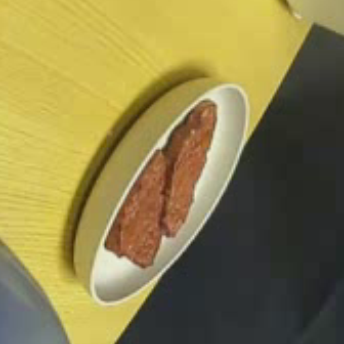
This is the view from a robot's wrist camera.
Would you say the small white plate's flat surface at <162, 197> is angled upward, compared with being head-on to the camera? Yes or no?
no
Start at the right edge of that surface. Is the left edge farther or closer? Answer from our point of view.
closer
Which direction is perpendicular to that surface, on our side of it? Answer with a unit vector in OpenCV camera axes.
[0.85, 0.39, -0.36]
